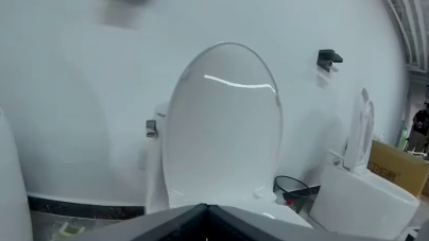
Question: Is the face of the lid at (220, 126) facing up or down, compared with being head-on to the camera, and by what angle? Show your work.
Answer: Normal (right, down, forward): [0.42, 0.05, -0.91]
Result: down by 5°

